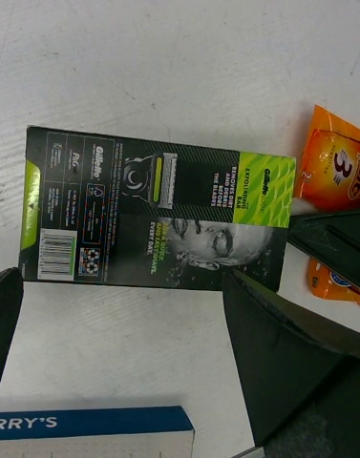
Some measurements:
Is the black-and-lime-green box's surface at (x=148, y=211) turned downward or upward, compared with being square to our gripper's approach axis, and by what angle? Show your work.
Normal (right, down, forward): x=0.29, y=0.11, z=-0.95
Fingers: x=-0.06, y=-0.77, z=0.64
Result: 44 degrees upward
